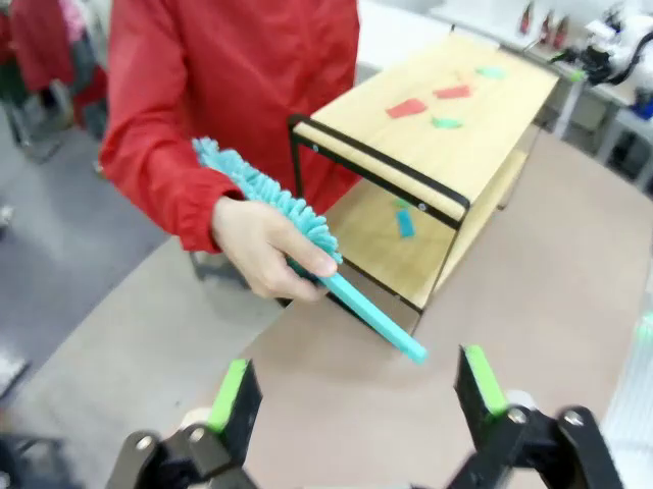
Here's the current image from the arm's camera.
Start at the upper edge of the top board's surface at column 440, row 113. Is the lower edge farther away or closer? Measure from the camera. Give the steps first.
Normal (right, down, forward): (-0.04, -0.57, -0.82)
Result: closer
